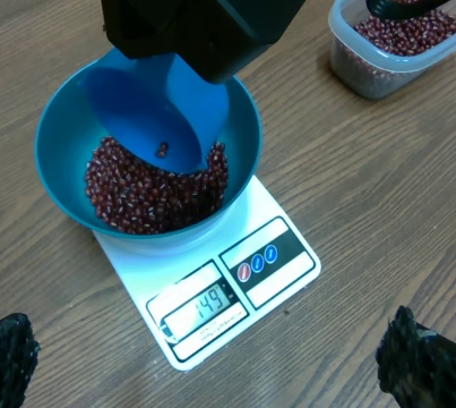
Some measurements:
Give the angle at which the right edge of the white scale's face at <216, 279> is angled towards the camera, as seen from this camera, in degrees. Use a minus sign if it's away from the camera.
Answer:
-4
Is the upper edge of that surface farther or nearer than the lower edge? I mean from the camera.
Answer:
farther
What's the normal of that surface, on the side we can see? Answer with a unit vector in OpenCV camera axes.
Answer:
(0.10, -0.33, -0.94)
